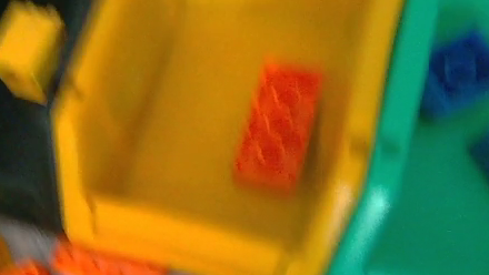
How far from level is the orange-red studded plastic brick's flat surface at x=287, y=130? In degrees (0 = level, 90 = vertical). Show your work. Normal (right, down, forward): x=-0.07, y=-0.43, z=-0.90
Up: x=0.00, y=-0.42, z=-0.91
Result: 4°
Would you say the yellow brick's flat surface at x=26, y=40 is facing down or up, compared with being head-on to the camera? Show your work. Normal (right, down, forward): x=0.02, y=-0.45, z=-0.89
Result: up
